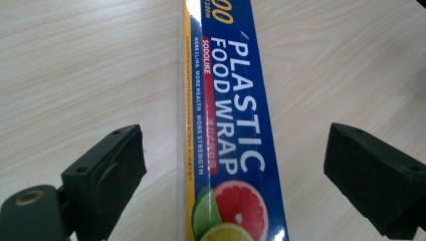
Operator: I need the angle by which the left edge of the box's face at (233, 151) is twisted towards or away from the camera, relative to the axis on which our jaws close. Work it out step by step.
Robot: Normal (right, down, forward): x=0.22, y=-0.36, z=-0.91
Line between the fingertips: x=1.00, y=0.00, z=0.00
Result: 13 deg towards the camera.
